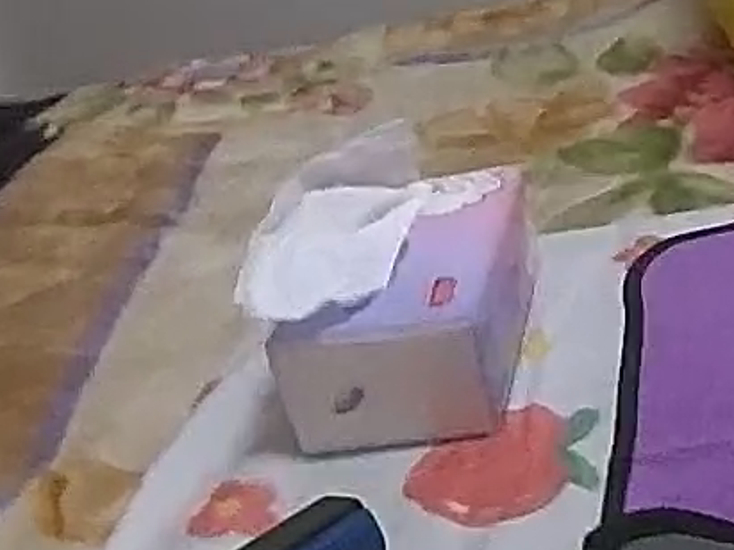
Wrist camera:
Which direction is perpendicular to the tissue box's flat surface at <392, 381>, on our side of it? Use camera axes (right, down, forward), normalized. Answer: (-0.24, 0.40, -0.88)
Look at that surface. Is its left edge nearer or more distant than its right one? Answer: more distant
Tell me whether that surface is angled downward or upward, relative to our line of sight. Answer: down
